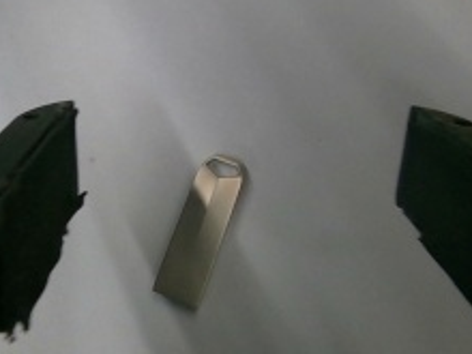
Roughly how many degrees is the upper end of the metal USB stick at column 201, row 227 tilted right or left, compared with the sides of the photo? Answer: 20° right
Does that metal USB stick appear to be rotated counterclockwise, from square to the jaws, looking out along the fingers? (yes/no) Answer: No
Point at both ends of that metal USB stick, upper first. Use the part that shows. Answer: column 227, row 156 and column 174, row 303
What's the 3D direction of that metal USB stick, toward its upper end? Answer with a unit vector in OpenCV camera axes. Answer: (0.33, -0.91, 0.25)
